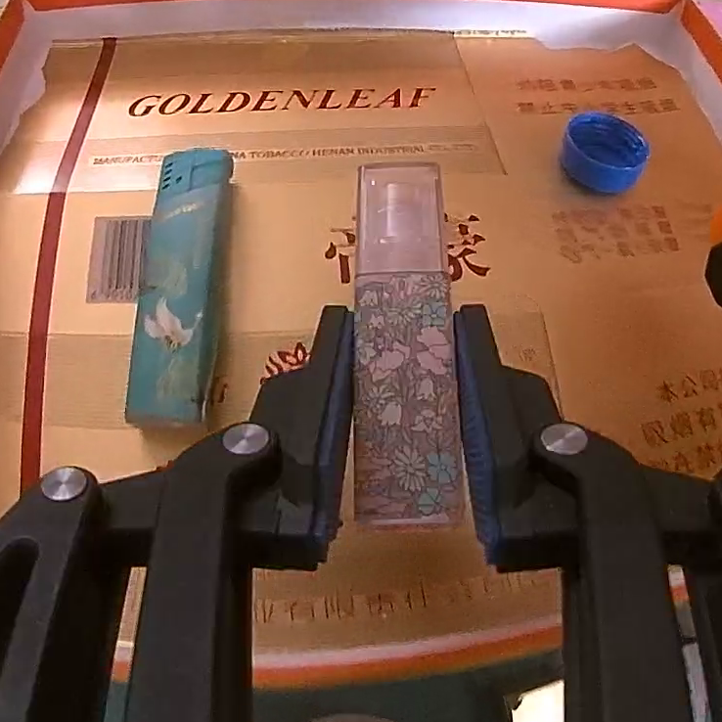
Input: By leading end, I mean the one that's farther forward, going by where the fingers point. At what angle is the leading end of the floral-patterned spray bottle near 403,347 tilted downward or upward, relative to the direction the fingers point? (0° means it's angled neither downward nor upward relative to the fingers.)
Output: up by 41 deg
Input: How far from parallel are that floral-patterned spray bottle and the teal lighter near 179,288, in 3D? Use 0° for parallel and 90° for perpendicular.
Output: 2 deg
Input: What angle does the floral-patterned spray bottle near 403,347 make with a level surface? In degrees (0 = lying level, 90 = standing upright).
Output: 7 deg
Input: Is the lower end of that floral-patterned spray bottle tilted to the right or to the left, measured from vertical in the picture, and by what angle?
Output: right by 2 deg
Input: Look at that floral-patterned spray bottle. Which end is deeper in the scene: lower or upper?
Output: upper
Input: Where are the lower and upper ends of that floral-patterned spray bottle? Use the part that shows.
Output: 411,529 and 397,163
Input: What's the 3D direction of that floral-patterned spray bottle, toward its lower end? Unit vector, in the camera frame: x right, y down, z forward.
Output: x=0.01, y=0.96, z=-0.26
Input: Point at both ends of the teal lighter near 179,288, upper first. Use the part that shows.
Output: 200,144 and 168,432
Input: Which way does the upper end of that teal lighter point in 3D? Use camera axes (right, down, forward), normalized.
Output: x=-0.03, y=-0.96, z=0.28
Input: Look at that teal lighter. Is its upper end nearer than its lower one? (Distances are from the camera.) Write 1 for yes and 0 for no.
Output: 0
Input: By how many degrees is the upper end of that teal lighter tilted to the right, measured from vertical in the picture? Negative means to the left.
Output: 6
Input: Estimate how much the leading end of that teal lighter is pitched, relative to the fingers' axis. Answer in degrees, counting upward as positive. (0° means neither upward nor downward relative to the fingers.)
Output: 40
